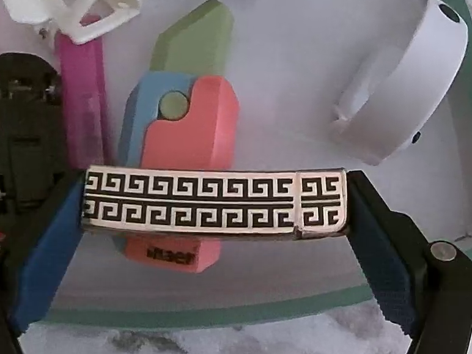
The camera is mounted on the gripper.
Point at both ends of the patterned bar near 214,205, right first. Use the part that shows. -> 346,205 and 83,194
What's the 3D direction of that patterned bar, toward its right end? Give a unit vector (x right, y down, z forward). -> x=1.00, y=0.03, z=0.02
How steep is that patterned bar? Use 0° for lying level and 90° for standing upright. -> 3 deg
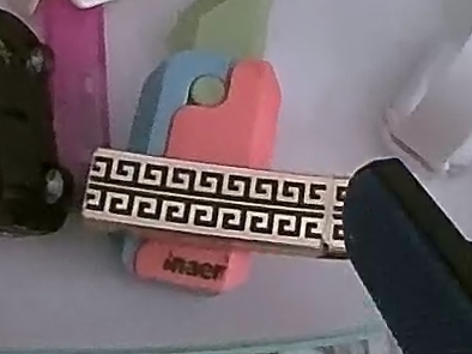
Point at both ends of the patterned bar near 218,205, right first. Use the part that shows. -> 351,222 and 85,182
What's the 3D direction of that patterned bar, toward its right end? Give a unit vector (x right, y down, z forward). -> x=0.97, y=0.16, z=0.19
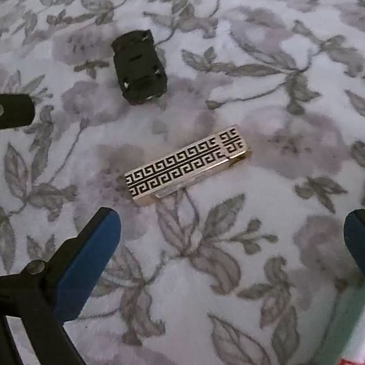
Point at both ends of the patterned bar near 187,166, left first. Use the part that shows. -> 130,193 and 245,139
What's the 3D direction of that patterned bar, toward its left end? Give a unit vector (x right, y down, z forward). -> x=-0.90, y=0.43, z=0.02
